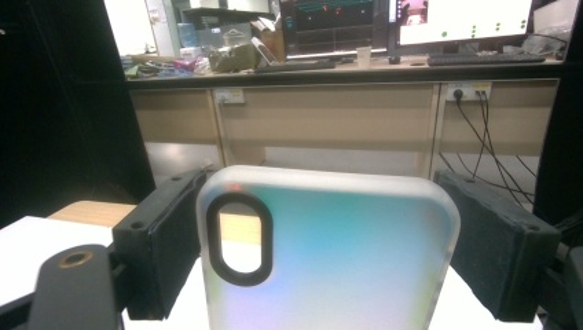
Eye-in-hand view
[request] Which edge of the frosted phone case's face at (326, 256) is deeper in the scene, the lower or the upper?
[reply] Lower.
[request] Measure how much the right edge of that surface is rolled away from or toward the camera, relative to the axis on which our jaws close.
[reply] Toward by 4 degrees.
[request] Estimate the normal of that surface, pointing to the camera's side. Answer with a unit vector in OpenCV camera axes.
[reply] (-0.07, 0.30, -0.95)
